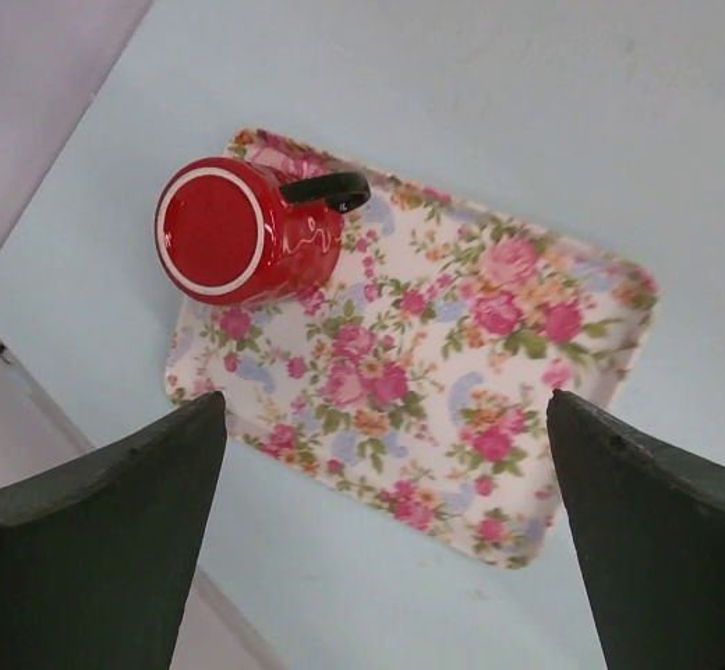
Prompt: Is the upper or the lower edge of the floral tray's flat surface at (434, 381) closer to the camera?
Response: Upper

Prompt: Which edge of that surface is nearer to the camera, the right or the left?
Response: Right

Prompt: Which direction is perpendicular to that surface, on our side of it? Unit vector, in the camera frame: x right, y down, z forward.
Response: [-0.32, 0.14, -0.94]

